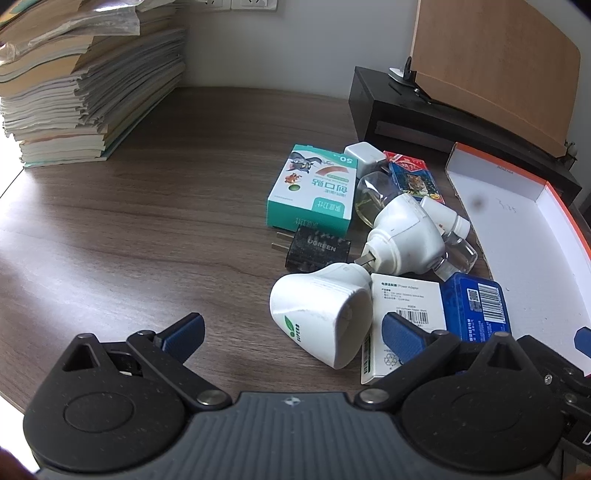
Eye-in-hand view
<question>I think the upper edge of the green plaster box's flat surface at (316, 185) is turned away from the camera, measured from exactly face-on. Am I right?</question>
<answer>Yes</answer>
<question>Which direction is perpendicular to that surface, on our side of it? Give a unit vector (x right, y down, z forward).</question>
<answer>(0.10, -0.64, -0.76)</answer>
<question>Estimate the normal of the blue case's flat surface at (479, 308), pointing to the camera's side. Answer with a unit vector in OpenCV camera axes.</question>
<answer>(0.09, -0.66, -0.75)</answer>
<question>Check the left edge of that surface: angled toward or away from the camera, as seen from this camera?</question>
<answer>Toward</answer>
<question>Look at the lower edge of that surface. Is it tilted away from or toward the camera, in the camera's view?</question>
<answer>Toward</answer>
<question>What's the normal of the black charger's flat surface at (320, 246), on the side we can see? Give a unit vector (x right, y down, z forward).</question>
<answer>(0.12, -0.64, -0.76)</answer>
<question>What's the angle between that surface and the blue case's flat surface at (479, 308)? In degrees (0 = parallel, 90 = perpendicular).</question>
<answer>2°</answer>
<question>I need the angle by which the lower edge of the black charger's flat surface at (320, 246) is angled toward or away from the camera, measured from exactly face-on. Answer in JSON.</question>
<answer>{"direction": "toward", "degrees": 40}</answer>
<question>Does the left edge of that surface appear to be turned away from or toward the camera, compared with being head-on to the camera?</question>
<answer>Toward</answer>
